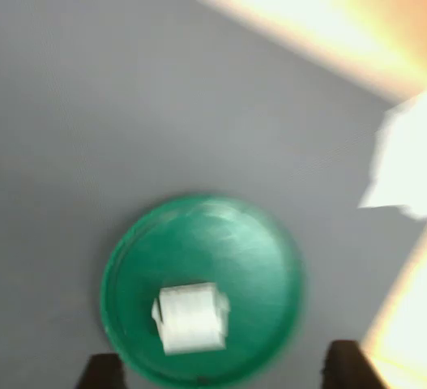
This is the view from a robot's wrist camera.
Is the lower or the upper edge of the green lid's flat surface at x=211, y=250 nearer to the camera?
upper
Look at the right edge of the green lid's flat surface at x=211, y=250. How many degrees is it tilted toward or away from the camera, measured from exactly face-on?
away by 6 degrees
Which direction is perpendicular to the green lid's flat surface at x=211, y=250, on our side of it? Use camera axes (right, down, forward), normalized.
[0.11, 0.15, -0.98]
